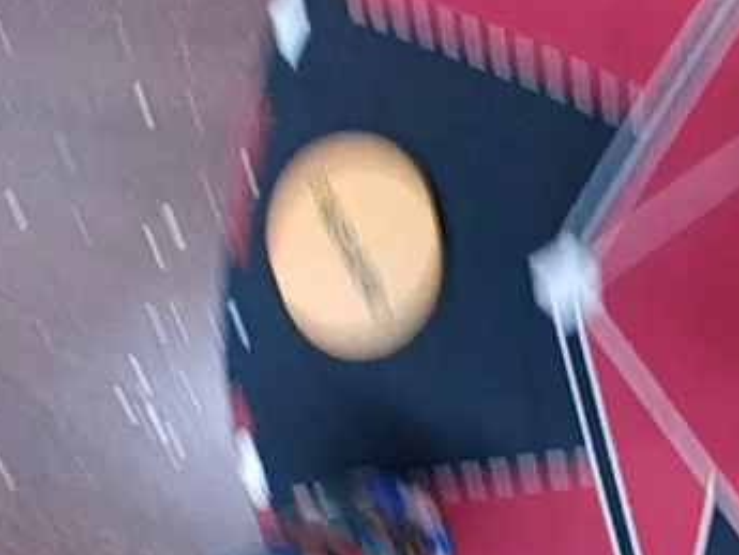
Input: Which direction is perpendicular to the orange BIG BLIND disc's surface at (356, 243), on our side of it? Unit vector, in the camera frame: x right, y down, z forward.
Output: x=-0.44, y=0.02, z=-0.90
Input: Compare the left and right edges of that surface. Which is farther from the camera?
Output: left
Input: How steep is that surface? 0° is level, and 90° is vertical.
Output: 1 degree
